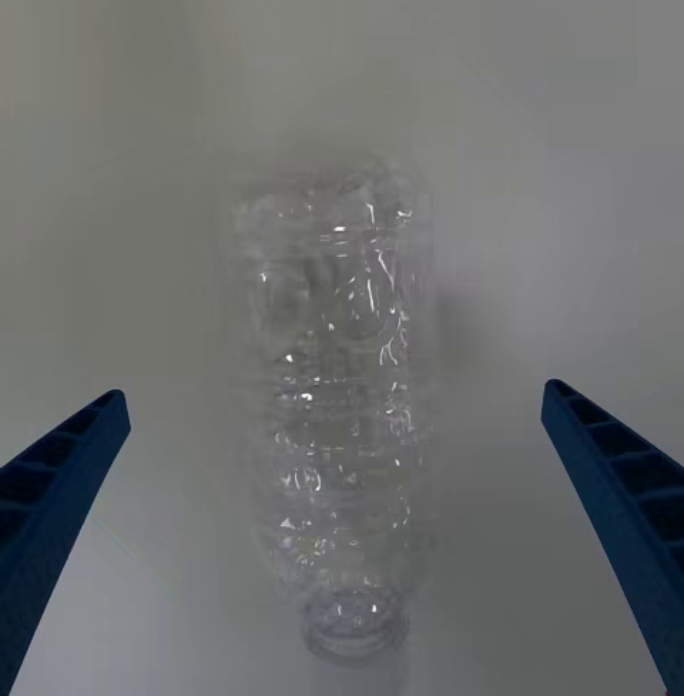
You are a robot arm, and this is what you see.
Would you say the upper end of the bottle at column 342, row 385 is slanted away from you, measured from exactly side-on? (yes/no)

no

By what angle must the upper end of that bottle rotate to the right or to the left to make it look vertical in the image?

turn it right by 3 deg

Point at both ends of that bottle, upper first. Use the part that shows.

column 332, row 157 and column 354, row 664

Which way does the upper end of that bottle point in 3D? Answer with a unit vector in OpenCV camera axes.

[-0.04, -0.98, -0.21]

